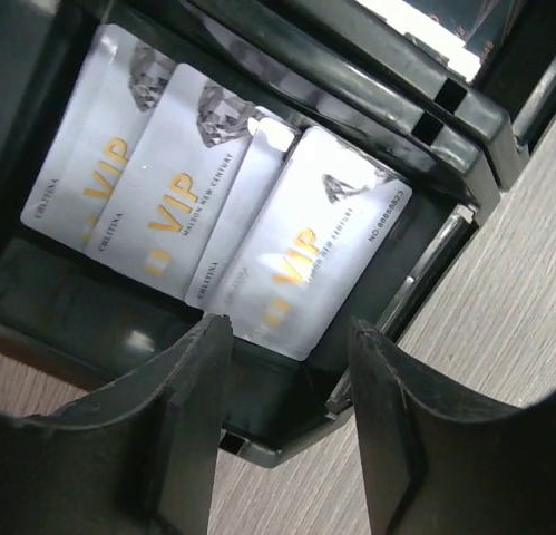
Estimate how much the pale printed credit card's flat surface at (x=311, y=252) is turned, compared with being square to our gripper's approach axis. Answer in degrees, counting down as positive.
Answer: -32
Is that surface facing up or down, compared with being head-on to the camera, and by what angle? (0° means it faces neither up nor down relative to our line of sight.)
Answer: Down by 16°.
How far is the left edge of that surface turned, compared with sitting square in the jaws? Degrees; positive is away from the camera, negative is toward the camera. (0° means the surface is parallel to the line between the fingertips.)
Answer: -3
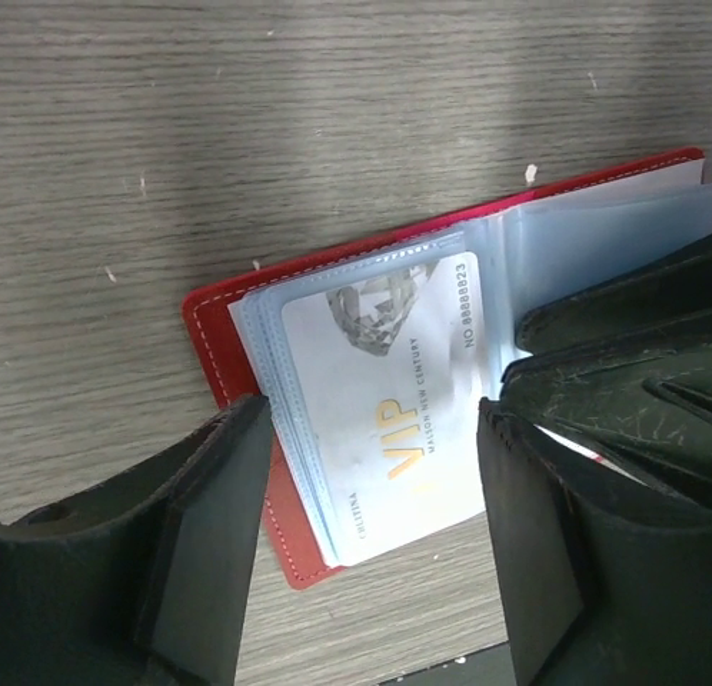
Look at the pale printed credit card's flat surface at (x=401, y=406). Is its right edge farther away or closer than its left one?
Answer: Farther away.
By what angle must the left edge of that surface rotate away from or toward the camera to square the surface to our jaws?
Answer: Turn it away from the camera by 17°.
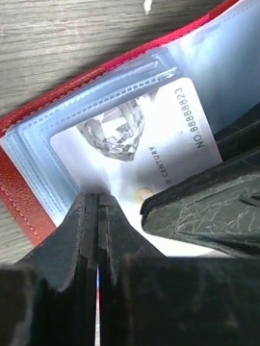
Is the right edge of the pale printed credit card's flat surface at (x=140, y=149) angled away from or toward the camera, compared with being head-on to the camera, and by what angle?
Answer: Away from the camera by 7°.
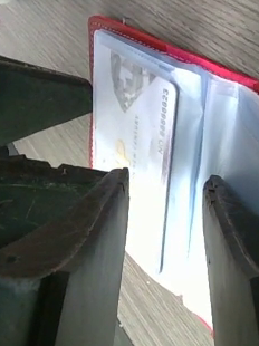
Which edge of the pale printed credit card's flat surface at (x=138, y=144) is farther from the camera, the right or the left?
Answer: The left edge.
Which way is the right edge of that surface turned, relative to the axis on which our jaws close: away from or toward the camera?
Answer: Toward the camera.
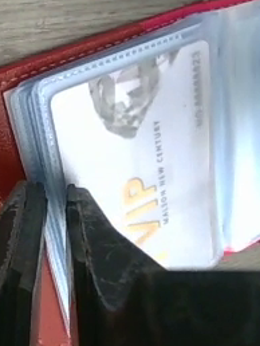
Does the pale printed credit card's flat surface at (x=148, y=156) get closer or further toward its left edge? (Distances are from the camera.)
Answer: Closer.
